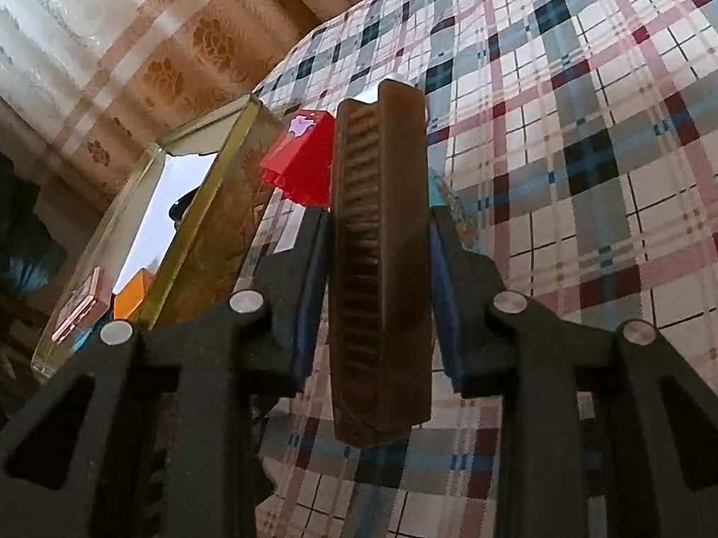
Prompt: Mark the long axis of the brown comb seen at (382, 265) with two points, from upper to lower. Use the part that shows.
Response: (378, 80) and (386, 446)

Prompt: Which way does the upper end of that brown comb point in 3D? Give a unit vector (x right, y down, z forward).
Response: [-0.01, -1.00, 0.07]

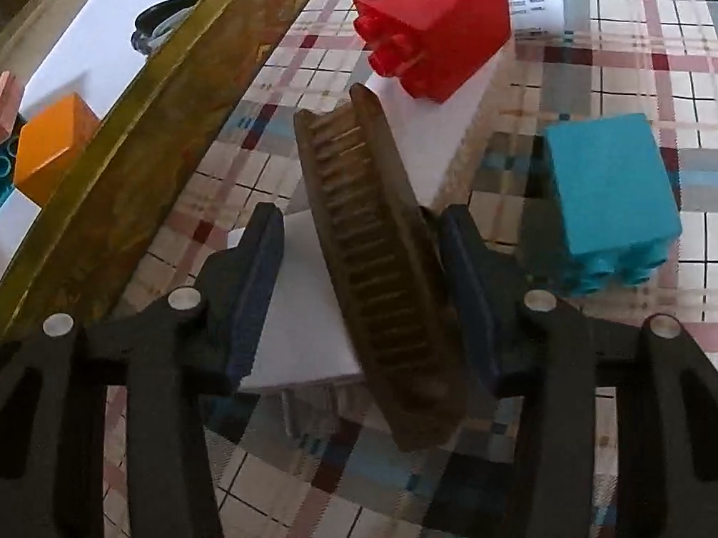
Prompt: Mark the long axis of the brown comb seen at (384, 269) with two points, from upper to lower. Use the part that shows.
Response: (329, 92) and (441, 443)

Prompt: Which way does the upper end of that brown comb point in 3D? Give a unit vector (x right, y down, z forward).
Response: [-0.28, -0.95, 0.11]

